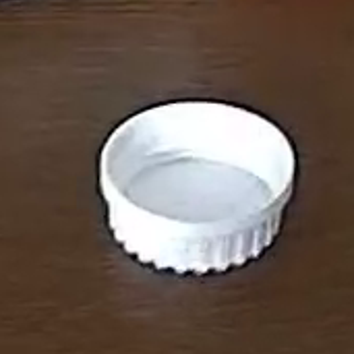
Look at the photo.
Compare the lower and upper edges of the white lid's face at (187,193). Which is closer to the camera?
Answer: Lower
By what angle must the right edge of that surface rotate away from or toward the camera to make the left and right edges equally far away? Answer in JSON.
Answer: {"turn": "away", "degrees": 2}
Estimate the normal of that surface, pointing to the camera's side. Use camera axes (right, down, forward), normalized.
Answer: (-0.03, -0.56, -0.83)
